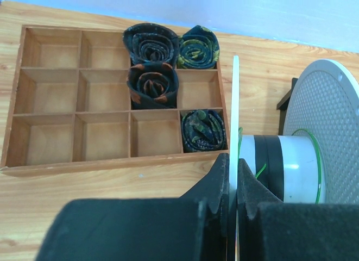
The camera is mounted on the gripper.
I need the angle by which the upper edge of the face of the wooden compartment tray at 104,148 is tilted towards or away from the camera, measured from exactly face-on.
away from the camera by 16°

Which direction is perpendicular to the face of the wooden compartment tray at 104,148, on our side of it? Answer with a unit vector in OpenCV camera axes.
x=0.03, y=-0.33, z=-0.94

